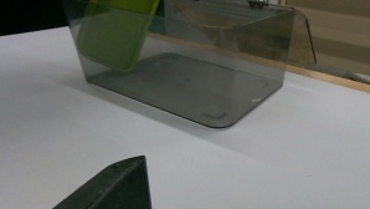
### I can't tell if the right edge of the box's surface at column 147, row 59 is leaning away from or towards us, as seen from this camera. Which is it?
towards us

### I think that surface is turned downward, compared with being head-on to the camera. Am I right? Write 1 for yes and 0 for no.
1

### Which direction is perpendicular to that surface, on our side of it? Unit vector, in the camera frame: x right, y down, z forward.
(-0.65, 0.38, -0.66)

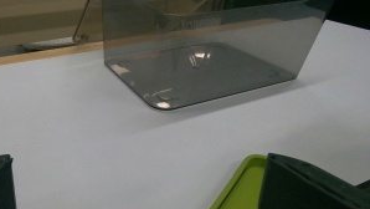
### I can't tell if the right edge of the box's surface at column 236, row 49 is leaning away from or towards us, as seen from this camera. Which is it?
away from us

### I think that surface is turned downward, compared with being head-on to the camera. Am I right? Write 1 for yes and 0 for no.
1

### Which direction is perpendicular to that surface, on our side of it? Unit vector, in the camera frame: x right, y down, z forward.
(0.57, 0.49, -0.65)

